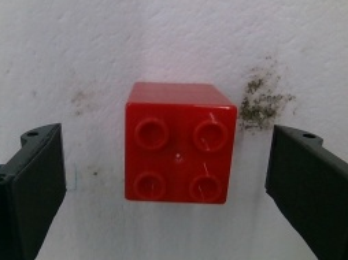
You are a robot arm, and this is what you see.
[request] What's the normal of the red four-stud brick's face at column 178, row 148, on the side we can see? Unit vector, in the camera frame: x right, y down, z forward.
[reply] x=0.07, y=0.24, z=-0.97
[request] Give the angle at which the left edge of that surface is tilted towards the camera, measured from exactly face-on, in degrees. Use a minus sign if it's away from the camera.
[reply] 5
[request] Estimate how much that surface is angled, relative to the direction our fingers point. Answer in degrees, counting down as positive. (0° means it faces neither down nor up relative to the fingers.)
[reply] -4
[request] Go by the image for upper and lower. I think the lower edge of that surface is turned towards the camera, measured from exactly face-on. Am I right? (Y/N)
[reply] N
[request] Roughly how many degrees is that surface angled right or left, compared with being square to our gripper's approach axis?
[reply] Left by 3 deg
